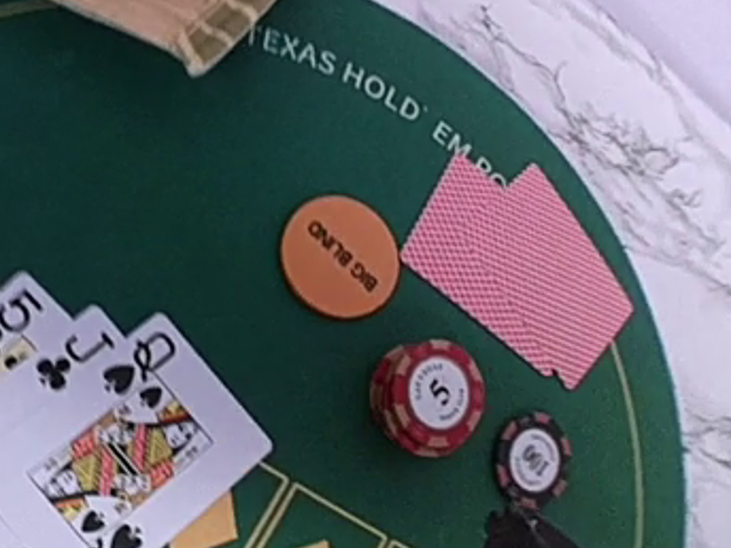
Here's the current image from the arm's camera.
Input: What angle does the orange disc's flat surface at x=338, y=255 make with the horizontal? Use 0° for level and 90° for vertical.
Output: 1 degree
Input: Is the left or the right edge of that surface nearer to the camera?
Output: Left
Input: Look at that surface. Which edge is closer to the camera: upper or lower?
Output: Lower
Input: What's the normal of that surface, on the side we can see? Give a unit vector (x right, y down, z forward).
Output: (0.44, -0.26, -0.86)
